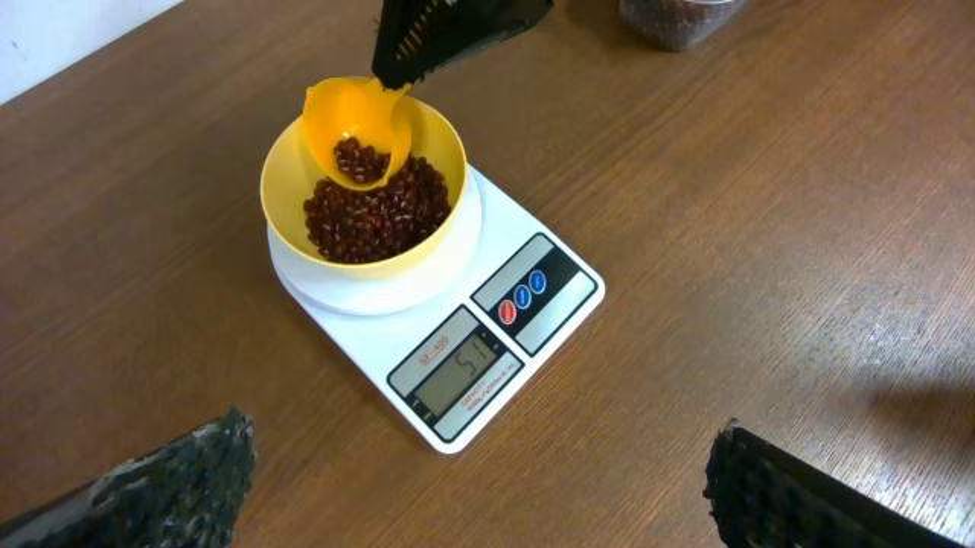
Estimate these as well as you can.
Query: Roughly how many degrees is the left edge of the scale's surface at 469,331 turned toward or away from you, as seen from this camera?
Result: 2° toward.
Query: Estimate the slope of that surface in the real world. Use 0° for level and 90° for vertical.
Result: 7°.
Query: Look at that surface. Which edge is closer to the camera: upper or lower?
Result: Lower.
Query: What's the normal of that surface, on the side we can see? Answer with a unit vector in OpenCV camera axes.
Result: [0.06, -0.32, -0.95]
